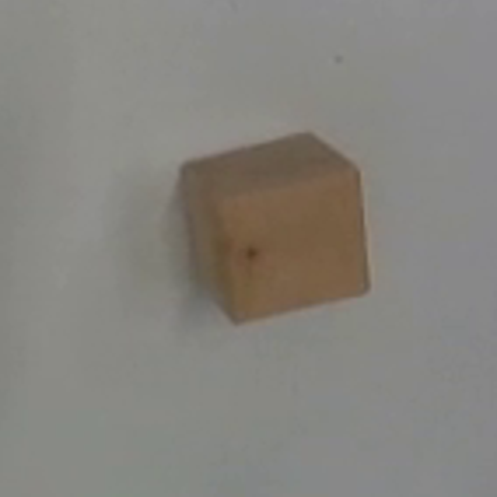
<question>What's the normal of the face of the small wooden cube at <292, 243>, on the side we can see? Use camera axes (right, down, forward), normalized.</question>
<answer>x=0.27, y=0.31, z=-0.91</answer>
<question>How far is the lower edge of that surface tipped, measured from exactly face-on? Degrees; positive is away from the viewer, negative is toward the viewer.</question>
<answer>19</answer>
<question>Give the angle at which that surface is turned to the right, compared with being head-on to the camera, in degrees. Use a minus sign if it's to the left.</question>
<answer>18</answer>
